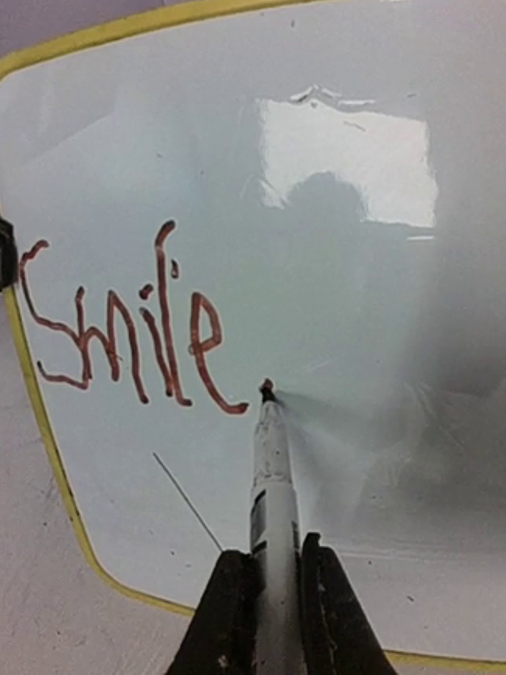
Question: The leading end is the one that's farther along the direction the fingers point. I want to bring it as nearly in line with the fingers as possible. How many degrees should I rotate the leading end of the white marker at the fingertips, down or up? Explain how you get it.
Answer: Ends: upper (265,380); lower (284,674)
Axis, lower to upper (right, down, forward): x=0.00, y=-0.33, z=0.95
Fingers: x=0.03, y=-0.50, z=0.87
Result: Turn it 11° up

